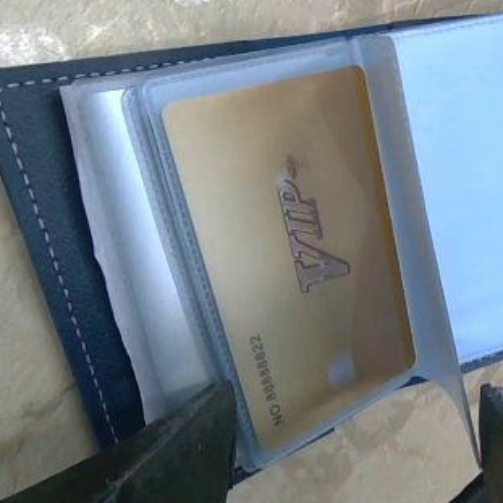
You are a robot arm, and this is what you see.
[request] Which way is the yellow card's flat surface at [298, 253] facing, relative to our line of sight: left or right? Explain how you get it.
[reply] Normal (right, down, forward): [0.44, 0.07, -0.89]
Result: Right.
